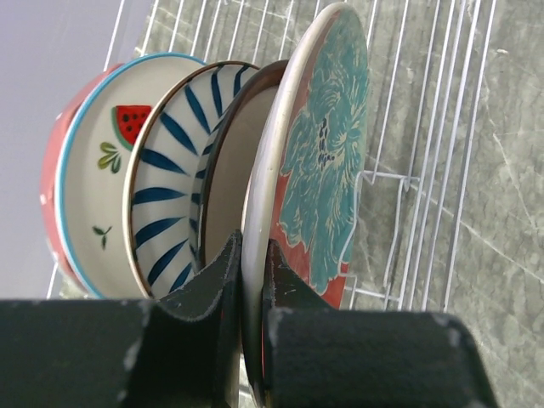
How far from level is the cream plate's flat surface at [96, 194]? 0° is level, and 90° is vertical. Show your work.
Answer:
Normal (right, down, forward): [0.79, 0.14, -0.60]
Up: [-0.26, -0.13, -0.96]
Result: 70 degrees
